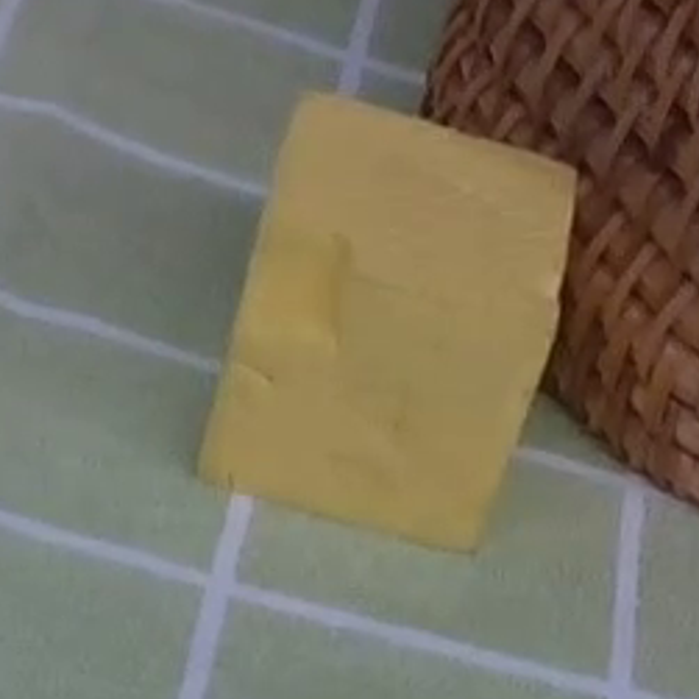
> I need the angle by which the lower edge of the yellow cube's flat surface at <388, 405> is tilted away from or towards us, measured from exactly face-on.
Away by 36°.
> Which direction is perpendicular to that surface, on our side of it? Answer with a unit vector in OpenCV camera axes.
(-0.11, 0.57, -0.82)
